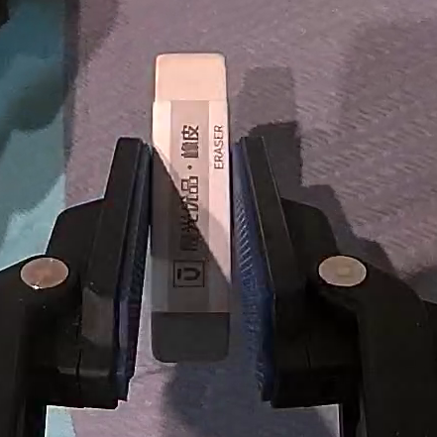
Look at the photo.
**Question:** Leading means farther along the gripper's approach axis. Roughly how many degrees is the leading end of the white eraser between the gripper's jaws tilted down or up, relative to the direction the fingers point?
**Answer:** 49 degrees up

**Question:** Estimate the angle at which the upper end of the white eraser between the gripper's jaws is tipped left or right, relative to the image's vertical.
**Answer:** 0 degrees

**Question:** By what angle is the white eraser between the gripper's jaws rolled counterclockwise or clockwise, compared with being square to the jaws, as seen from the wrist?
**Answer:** 1 degree counterclockwise

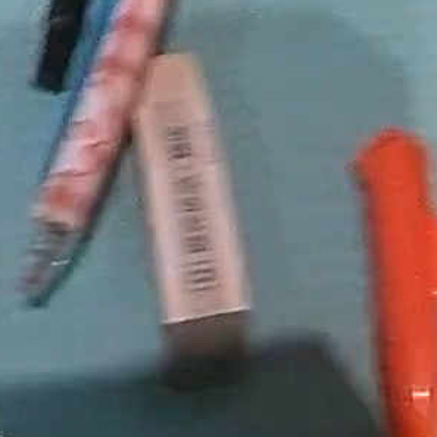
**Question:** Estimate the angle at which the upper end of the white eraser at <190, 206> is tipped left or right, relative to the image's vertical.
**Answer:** 9 degrees left

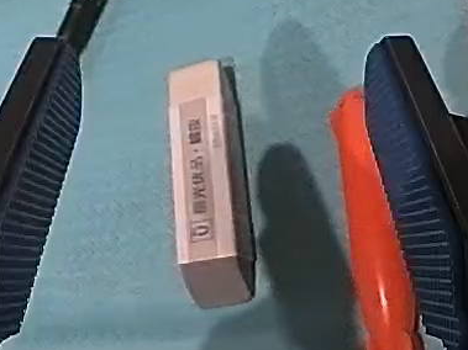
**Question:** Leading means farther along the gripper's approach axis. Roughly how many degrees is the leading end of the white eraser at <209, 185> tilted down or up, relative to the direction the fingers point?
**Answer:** 34 degrees up

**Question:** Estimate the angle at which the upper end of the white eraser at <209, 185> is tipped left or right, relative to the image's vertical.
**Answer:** 5 degrees left

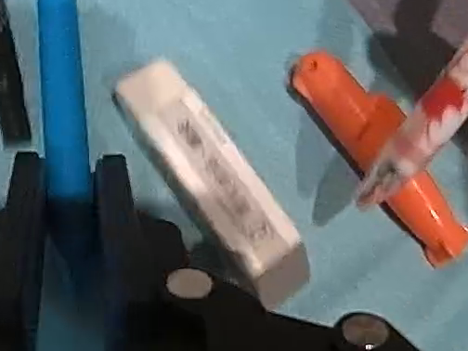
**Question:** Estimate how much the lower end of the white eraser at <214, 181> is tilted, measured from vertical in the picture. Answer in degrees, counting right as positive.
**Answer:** 35

